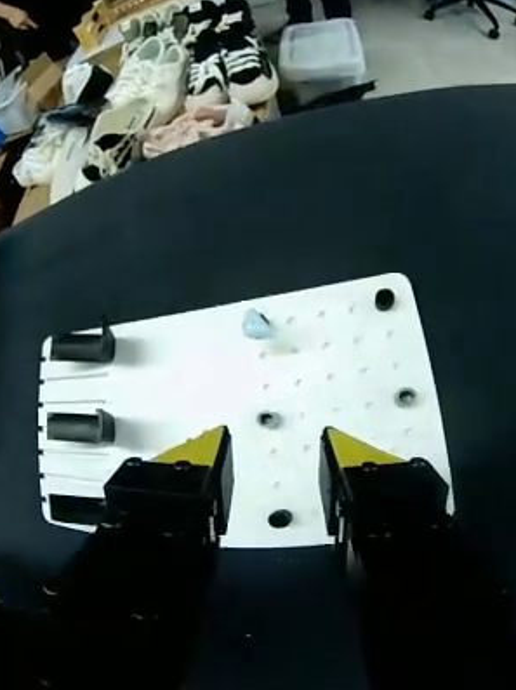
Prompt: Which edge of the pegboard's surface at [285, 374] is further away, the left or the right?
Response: the left edge

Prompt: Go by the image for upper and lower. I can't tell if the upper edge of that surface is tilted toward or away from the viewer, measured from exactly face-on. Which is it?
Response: away from the viewer

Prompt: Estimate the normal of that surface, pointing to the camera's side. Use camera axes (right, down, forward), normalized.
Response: [-0.27, -0.25, -0.93]

